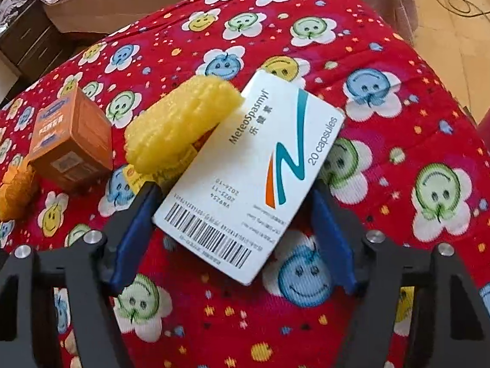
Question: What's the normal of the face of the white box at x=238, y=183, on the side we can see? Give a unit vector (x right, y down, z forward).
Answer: (-0.05, -0.19, -0.98)

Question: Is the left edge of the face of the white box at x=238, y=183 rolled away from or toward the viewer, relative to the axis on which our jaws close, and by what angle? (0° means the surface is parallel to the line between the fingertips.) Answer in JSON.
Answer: {"direction": "away", "degrees": 6}

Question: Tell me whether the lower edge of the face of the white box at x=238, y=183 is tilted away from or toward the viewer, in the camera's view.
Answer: toward

